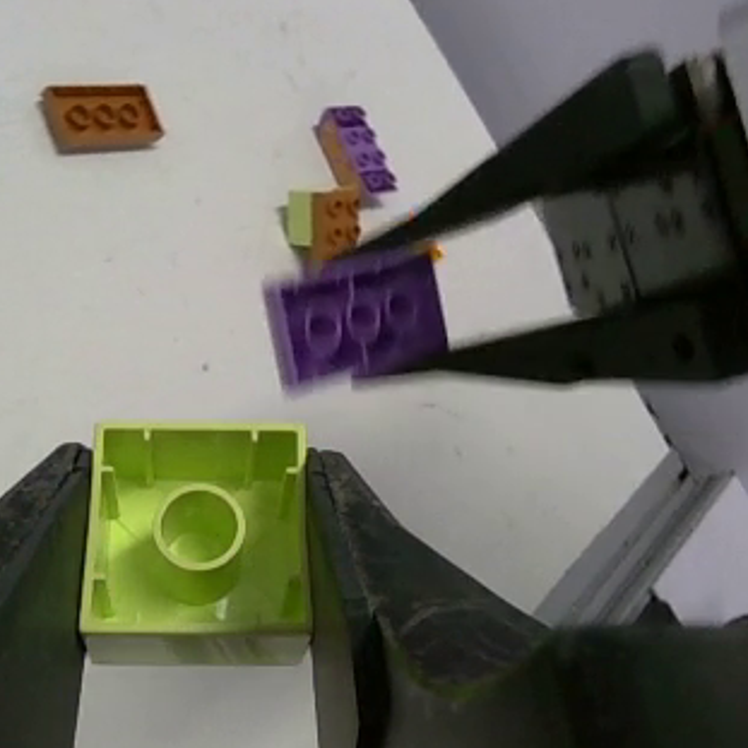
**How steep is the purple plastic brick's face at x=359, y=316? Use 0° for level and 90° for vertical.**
18°

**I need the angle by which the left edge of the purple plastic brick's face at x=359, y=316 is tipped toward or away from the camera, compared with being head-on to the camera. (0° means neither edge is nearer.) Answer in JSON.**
{"direction": "toward", "degrees": 40}

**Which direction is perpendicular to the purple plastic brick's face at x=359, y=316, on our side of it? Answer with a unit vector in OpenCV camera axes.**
x=0.65, y=-0.03, z=-0.76

